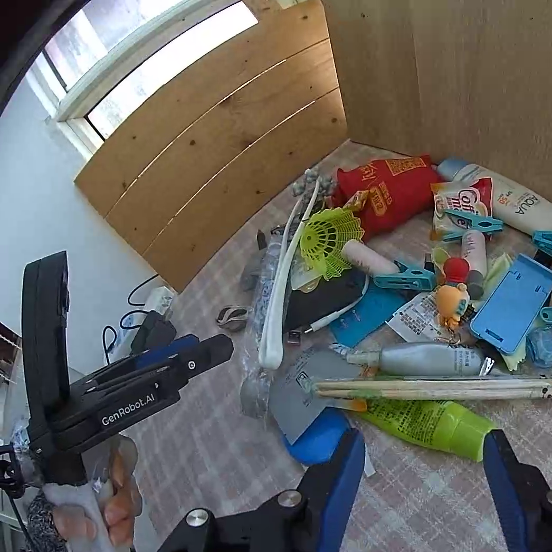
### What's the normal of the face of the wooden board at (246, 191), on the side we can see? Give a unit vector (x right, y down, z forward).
(0.20, 0.26, -0.94)

